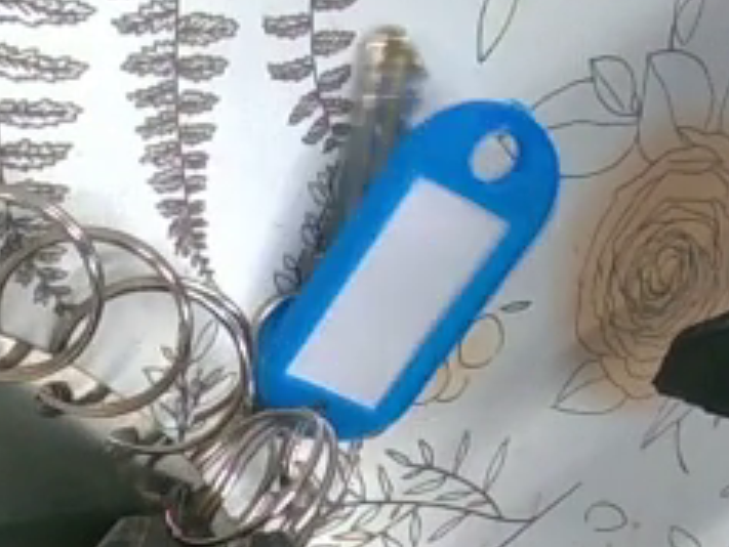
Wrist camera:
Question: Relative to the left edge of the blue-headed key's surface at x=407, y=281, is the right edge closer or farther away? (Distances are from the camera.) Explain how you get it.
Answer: Normal (right, down, forward): (0.55, 0.33, -0.77)
Result: Farther away.

